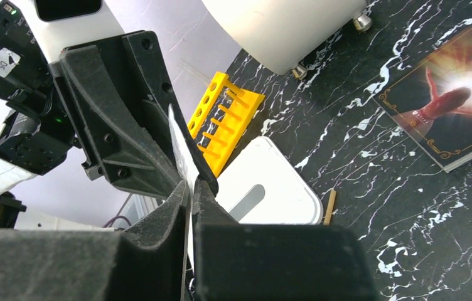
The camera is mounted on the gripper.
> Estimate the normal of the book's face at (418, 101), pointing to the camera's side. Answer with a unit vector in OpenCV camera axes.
[-0.68, -0.39, -0.62]
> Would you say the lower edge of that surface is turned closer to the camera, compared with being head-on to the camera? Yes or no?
yes
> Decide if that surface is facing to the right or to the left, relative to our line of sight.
left
